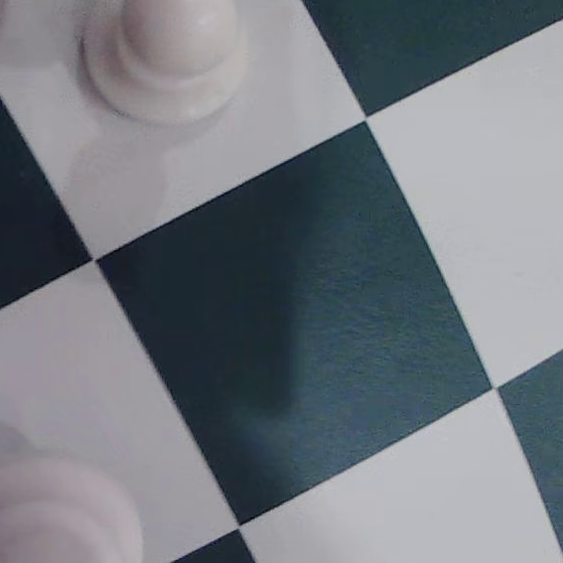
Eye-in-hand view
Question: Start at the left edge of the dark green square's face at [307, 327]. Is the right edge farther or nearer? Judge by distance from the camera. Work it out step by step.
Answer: Normal (right, down, forward): x=0.15, y=0.10, z=-0.98
Result: farther

